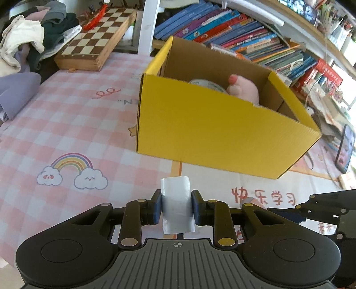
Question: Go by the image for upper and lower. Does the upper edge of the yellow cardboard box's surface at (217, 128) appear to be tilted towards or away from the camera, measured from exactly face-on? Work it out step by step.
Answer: Normal (right, down, forward): (-0.08, 0.74, -0.67)
Result: towards the camera

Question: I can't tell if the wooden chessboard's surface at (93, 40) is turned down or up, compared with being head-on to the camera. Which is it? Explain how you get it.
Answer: Normal (right, down, forward): (0.15, -0.28, -0.95)
Result: up

